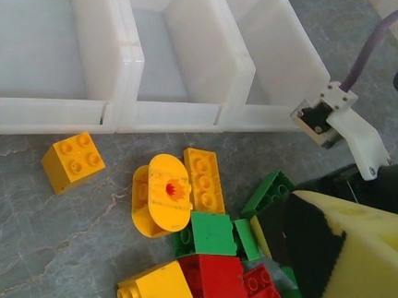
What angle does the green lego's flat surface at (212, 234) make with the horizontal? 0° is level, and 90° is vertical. 1°
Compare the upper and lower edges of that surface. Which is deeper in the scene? the upper edge
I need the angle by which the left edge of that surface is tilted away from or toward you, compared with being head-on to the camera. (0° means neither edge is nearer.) toward me by 37°
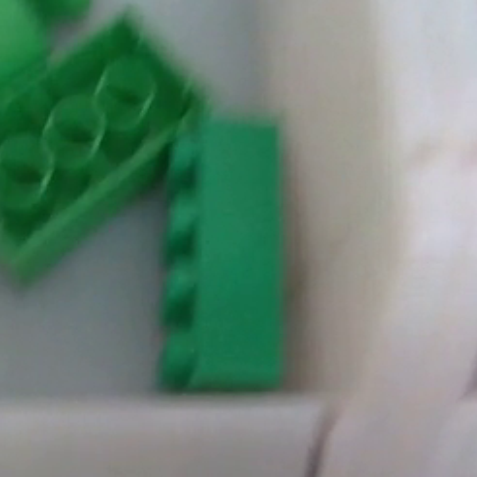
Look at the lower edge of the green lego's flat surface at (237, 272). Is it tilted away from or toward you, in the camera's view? toward me
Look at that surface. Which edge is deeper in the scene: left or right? the right edge
